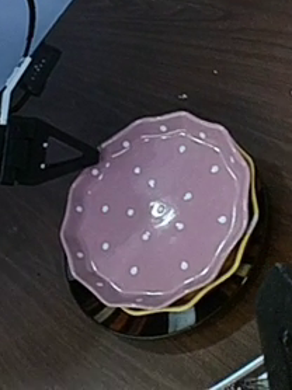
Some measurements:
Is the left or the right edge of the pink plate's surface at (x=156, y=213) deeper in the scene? left
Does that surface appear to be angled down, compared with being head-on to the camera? no
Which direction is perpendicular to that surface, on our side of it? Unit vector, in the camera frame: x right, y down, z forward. [-0.47, -0.35, -0.81]
